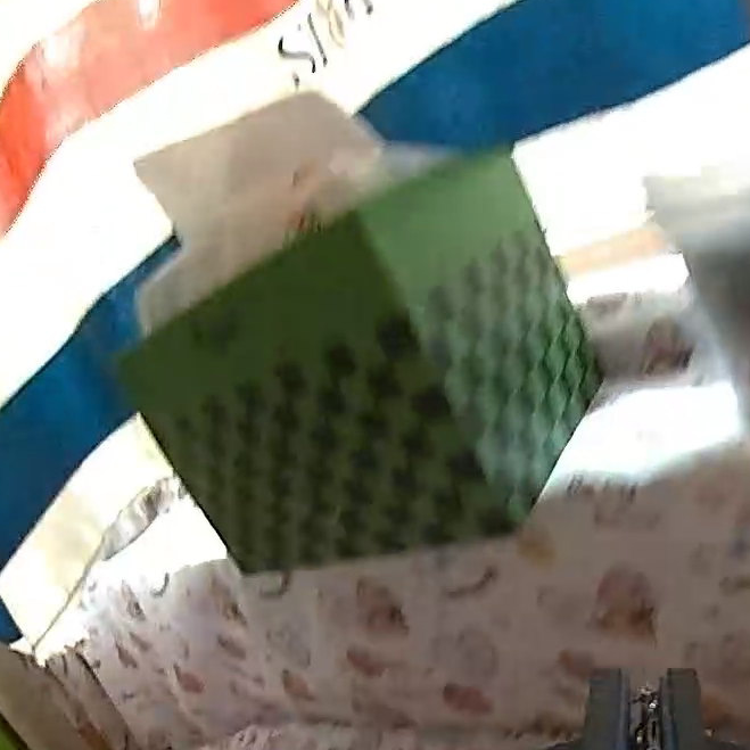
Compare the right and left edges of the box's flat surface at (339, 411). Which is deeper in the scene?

Left

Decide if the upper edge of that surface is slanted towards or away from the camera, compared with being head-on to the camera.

Towards

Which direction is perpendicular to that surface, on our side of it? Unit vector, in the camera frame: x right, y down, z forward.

[-0.49, 0.45, -0.75]

